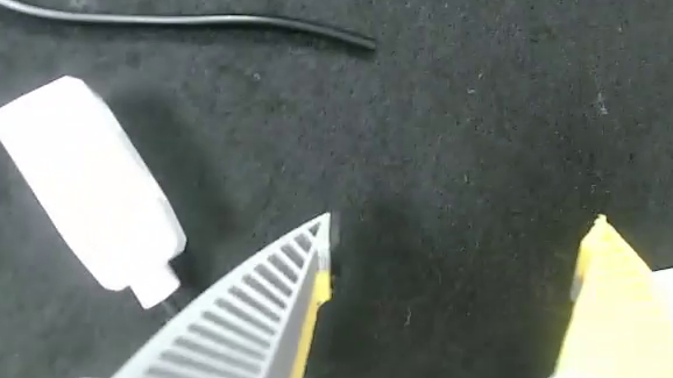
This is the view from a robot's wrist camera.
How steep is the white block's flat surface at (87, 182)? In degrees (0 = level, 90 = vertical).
7°.
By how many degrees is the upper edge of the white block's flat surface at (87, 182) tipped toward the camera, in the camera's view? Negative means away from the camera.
-8
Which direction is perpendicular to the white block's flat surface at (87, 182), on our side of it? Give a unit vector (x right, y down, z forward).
[0.26, -0.12, -0.96]
